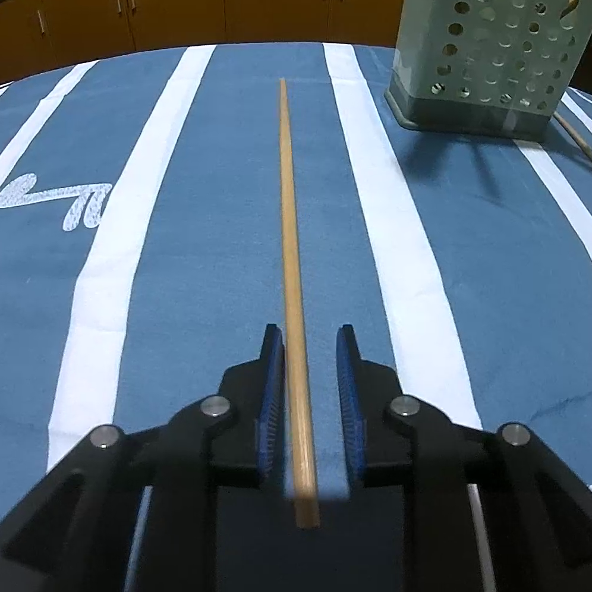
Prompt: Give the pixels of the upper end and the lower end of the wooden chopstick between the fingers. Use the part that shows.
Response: [283, 78] and [309, 528]

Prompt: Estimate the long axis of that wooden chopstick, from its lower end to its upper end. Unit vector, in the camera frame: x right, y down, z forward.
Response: [-0.05, -0.85, 0.53]

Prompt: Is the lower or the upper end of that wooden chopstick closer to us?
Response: lower

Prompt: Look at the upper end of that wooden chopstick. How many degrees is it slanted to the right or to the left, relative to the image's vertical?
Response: 3° left

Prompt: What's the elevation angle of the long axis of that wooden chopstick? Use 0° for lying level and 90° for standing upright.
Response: 1°

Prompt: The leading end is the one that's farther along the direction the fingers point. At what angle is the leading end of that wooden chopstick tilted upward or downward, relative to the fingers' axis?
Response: 35° up

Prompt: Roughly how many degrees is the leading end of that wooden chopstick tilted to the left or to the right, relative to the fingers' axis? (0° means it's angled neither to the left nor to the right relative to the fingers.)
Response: 5° left

